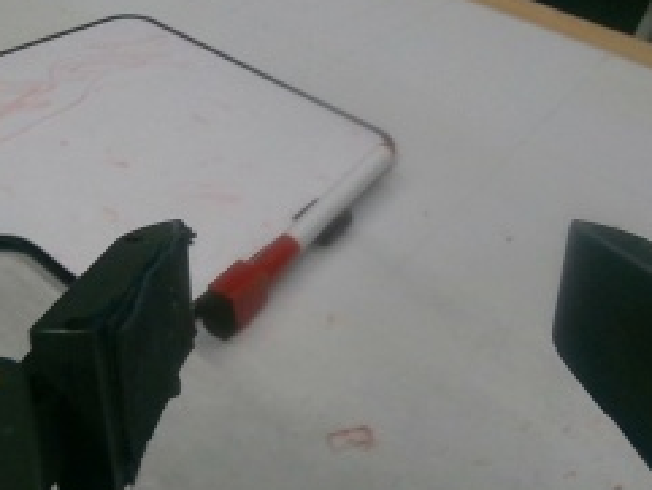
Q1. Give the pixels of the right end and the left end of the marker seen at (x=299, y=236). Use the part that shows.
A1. (x=394, y=148) and (x=204, y=326)

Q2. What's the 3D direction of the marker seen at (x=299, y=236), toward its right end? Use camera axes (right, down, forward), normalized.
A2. [0.50, -0.50, 0.71]

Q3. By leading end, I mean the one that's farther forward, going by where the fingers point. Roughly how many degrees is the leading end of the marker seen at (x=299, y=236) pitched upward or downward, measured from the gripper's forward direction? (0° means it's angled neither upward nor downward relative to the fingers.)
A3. 18 degrees up

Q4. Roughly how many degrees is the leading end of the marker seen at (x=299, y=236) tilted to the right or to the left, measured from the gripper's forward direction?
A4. 31 degrees right

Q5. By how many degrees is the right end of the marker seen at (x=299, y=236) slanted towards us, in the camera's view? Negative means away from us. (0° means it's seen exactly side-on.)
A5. -46

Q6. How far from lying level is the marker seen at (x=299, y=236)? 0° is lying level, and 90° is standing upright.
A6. 5 degrees

